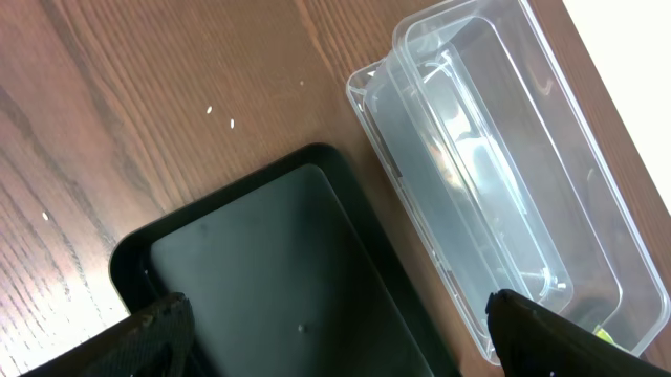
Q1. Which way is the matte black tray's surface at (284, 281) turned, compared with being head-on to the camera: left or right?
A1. right

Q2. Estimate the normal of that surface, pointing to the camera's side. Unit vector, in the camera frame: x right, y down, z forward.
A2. (0.30, -0.12, -0.95)

